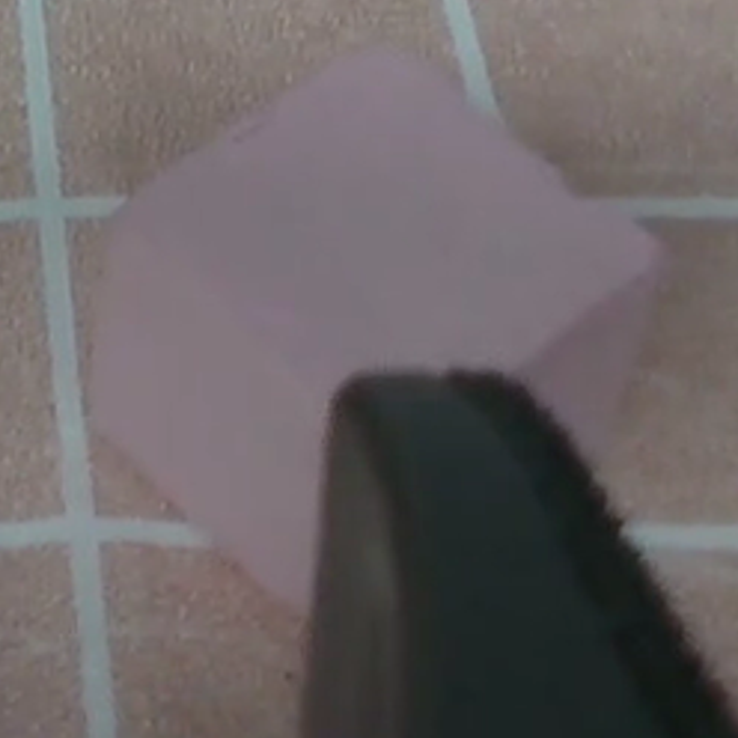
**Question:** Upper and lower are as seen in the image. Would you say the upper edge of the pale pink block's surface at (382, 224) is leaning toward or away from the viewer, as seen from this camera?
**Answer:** Away.

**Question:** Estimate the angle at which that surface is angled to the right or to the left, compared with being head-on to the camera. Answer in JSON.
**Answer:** {"direction": "right", "degrees": 11}

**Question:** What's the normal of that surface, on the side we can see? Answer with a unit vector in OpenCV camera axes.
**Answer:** [0.15, -0.59, -0.79]

